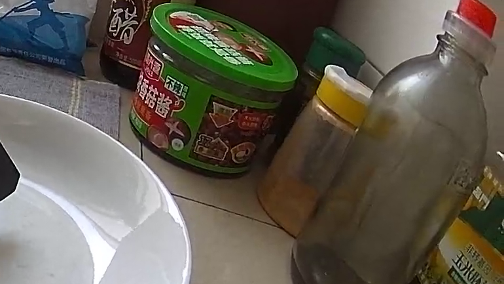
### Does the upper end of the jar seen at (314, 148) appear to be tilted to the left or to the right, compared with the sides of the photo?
Right.

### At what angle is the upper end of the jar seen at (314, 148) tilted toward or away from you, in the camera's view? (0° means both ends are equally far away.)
17 degrees toward.

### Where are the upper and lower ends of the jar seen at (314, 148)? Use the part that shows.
(352, 75) and (271, 219)

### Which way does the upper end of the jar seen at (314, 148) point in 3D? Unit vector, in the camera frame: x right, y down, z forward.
(0.47, -0.82, -0.34)

